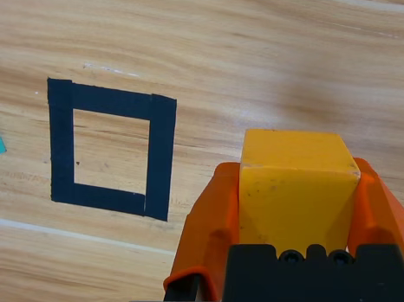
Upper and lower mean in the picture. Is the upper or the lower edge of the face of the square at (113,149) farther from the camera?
the lower edge

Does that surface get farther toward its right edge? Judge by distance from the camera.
no

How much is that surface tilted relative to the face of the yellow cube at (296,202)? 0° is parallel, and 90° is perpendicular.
11°

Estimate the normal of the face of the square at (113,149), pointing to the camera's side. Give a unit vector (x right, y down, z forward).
[-0.29, 0.26, -0.92]

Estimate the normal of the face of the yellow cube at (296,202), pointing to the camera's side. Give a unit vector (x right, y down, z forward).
[-0.18, 0.41, -0.89]

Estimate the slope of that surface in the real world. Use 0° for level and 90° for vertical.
11°

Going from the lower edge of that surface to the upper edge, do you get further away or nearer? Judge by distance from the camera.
nearer

